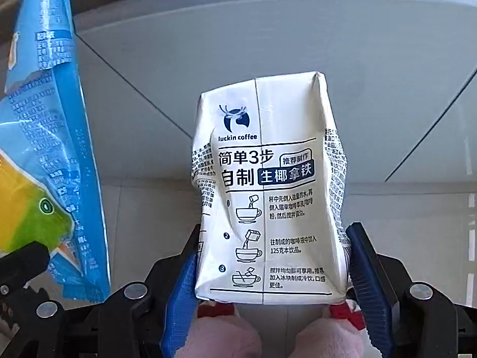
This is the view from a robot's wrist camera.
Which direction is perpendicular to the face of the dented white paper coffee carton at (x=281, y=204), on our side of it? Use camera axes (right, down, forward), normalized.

x=-0.21, y=-0.26, z=-0.94

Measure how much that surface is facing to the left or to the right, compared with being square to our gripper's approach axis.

7 deg to the left

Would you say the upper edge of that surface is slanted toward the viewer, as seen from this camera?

no

